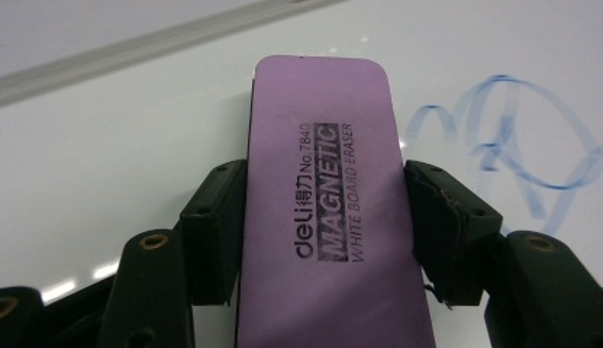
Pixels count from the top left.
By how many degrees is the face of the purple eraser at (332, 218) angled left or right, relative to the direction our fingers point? right by 5°
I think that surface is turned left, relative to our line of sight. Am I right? no
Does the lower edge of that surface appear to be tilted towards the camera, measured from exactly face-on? yes
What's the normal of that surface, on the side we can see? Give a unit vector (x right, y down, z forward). x=0.08, y=-0.42, z=-0.90
